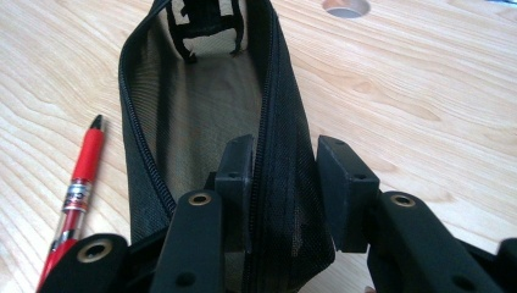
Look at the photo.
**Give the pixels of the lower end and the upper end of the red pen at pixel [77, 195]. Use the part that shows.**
[48, 289] and [101, 115]

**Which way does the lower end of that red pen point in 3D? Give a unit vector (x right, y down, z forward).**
x=0.12, y=0.80, z=-0.58

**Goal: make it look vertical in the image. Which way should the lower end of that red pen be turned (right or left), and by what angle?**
turn it 17 deg right

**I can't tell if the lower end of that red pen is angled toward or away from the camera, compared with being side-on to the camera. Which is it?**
toward

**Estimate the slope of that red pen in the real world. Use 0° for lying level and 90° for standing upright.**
2 deg

